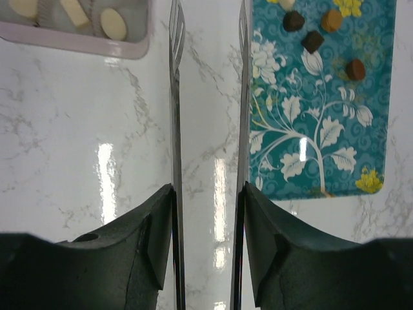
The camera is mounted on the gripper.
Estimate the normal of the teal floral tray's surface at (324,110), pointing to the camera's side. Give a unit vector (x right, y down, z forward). x=0.24, y=0.08, z=-0.97
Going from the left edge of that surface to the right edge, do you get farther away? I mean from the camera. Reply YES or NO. YES
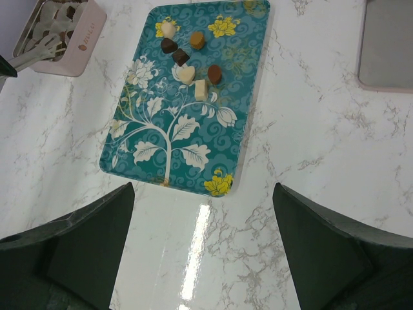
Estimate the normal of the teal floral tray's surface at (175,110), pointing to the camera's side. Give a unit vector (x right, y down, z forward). x=-0.31, y=-0.27, z=-0.91
